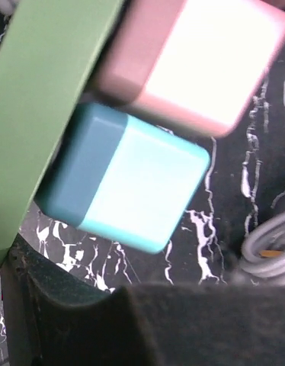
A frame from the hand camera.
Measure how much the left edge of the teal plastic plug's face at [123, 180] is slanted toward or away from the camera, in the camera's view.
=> 27° toward the camera
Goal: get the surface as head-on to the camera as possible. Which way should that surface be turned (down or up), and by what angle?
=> turn it 12° up
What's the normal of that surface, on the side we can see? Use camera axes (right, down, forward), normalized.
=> x=0.49, y=0.19, z=-0.85
